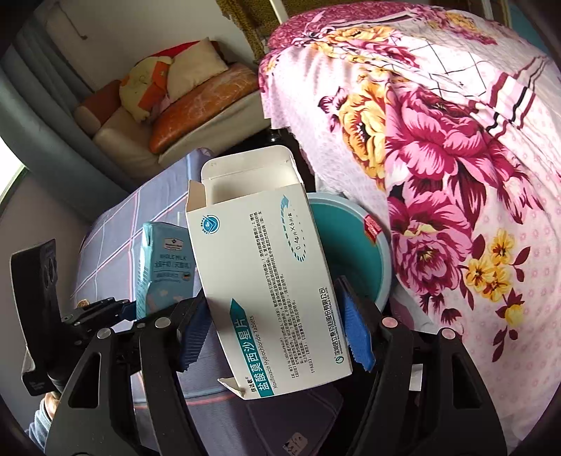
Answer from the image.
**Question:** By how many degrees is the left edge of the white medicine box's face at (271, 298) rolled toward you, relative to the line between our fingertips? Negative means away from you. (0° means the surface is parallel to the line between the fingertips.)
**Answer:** 1

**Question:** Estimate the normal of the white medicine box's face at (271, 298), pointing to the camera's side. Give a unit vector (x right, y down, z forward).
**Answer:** x=0.03, y=-0.13, z=-0.99

